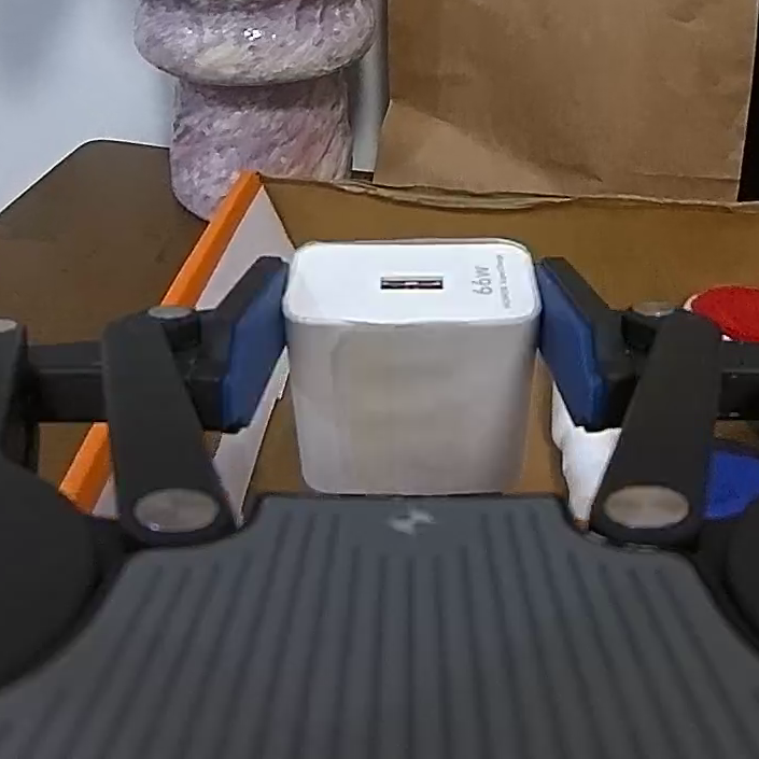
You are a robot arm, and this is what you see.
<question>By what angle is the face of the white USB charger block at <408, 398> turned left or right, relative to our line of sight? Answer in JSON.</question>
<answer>{"direction": "right", "degrees": 2}</answer>
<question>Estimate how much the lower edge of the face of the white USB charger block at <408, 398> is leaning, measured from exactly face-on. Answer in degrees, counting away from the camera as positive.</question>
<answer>40</answer>
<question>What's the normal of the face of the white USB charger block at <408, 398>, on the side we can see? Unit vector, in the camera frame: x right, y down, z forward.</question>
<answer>[0.00, 0.62, -0.78]</answer>
